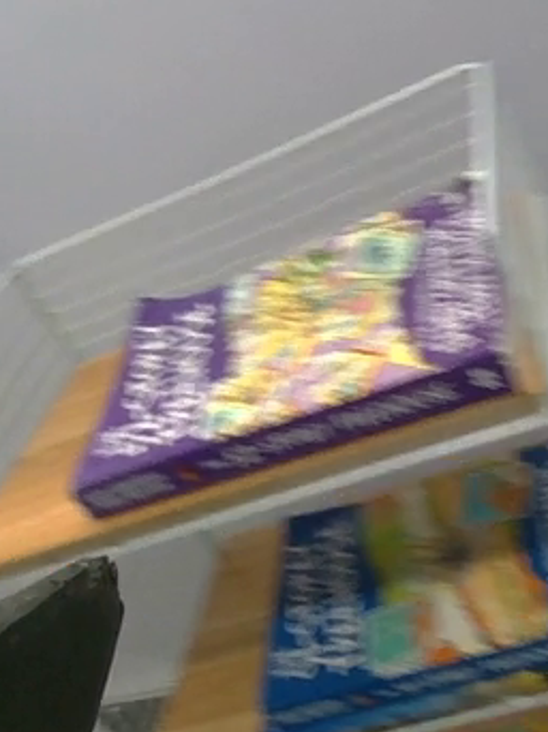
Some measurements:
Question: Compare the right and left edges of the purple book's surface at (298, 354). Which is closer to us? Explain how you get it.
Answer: Normal (right, down, forward): x=-0.47, y=-0.75, z=-0.46
Result: right

